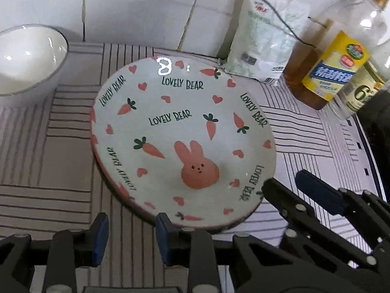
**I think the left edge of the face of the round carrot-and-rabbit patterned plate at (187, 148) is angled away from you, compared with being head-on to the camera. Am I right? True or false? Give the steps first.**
Normal (right, down, forward): x=0.34, y=-0.47, z=-0.81
Result: false

